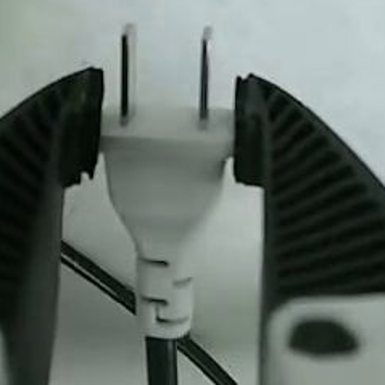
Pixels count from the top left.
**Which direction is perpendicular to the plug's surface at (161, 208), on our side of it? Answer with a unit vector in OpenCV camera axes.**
[-0.06, 0.59, -0.80]

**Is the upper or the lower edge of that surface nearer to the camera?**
The upper edge

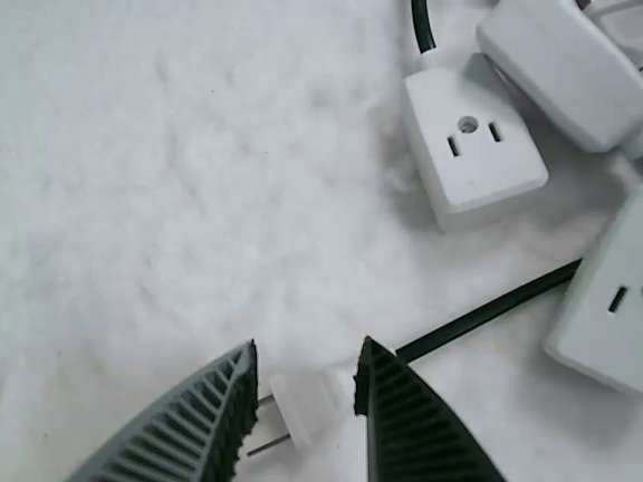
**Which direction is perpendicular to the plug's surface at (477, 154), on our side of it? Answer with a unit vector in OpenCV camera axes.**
[-0.17, -0.29, -0.94]

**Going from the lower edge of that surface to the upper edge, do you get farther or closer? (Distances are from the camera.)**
Farther

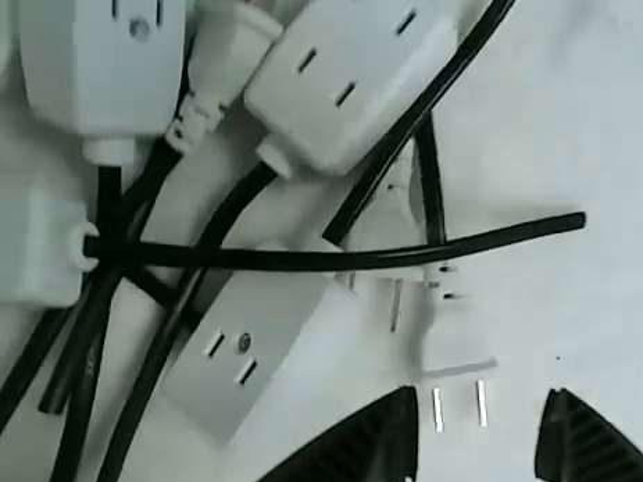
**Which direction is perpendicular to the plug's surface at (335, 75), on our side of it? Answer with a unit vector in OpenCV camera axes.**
[-0.17, -0.13, -0.98]

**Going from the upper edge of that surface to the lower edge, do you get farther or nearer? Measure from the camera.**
Nearer

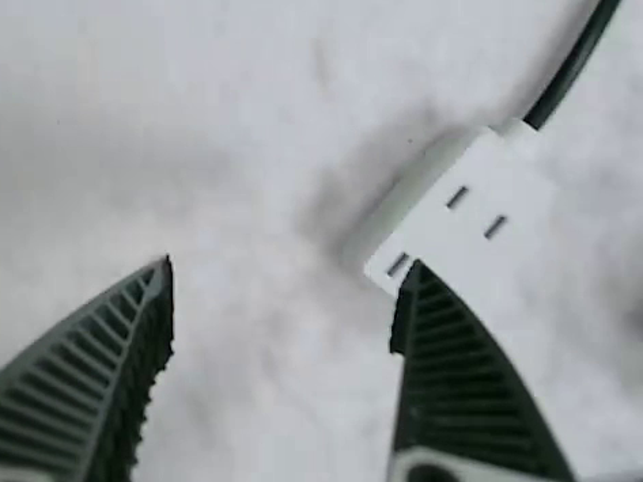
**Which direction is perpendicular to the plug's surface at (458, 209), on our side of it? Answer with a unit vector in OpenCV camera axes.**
[0.12, 0.34, -0.93]

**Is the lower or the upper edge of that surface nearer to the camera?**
The upper edge

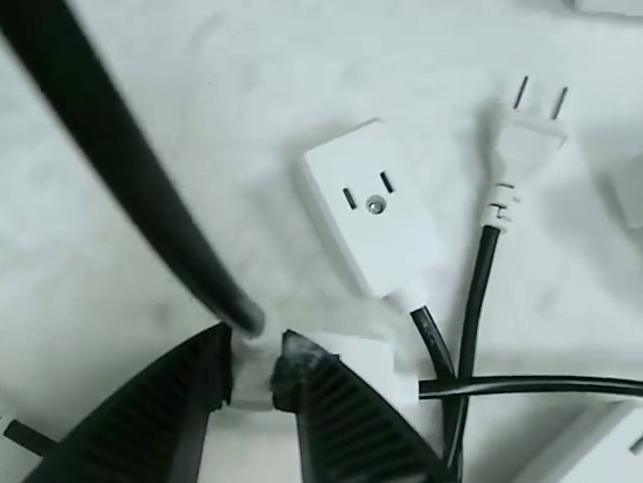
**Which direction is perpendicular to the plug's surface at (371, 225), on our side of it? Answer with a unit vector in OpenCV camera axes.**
[0.09, -0.25, -0.96]

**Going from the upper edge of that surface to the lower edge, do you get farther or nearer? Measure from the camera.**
Nearer

